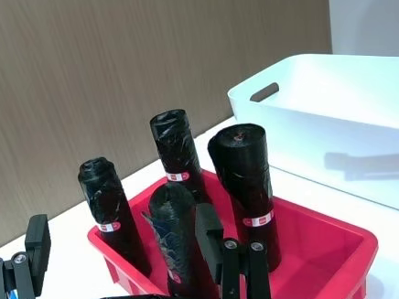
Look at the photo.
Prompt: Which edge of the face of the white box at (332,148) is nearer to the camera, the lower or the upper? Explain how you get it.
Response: Normal (right, down, forward): [-0.71, 0.53, -0.46]
Result: Upper.

